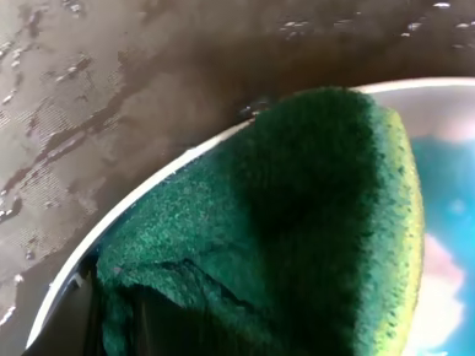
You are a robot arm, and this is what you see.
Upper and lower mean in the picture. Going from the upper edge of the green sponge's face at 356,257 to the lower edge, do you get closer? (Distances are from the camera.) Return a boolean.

False

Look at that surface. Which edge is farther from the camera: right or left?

The right edge.

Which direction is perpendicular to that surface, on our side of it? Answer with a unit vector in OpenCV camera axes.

x=0.17, y=0.26, z=-0.95

